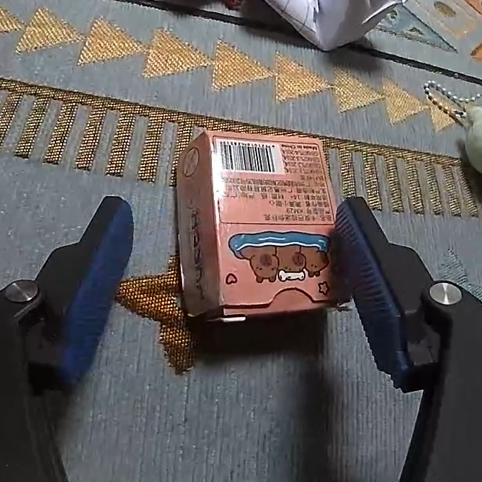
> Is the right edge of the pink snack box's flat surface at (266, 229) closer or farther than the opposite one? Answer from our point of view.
farther
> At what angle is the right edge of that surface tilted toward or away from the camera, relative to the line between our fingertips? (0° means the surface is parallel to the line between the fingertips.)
16° away from the camera
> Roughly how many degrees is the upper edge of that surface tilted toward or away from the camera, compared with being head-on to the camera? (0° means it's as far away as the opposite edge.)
20° away from the camera
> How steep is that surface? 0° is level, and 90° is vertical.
4°
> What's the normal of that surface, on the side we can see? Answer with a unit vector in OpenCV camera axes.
(0.32, -0.29, -0.90)
